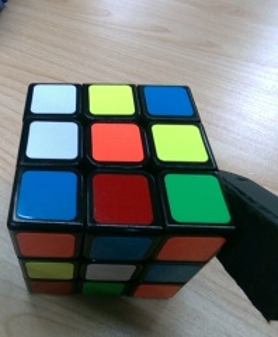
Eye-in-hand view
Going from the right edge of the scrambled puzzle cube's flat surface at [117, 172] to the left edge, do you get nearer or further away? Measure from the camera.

Nearer

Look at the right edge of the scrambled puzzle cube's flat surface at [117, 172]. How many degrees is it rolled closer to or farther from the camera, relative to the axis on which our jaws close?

Farther from the camera by 2 degrees

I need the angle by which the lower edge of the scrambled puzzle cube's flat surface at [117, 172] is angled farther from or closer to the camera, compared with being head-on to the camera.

Closer to the camera by 35 degrees

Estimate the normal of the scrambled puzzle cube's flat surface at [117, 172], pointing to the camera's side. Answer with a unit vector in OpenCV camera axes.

(0.22, -0.58, -0.79)

